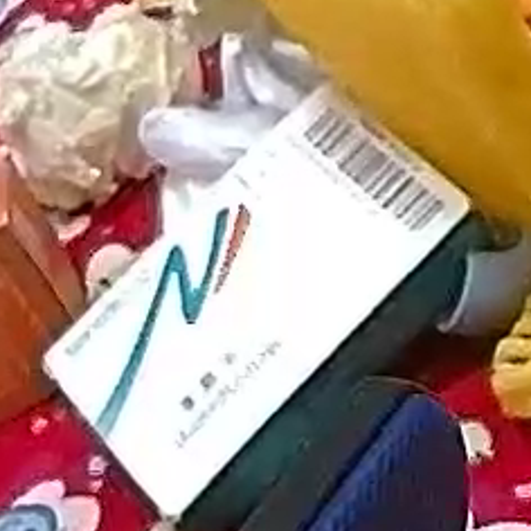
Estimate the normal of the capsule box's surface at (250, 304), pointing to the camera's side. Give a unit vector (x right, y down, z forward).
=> (-0.35, -0.46, -0.82)
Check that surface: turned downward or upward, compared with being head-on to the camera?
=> Up
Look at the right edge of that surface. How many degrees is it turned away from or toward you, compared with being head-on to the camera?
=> 23° toward
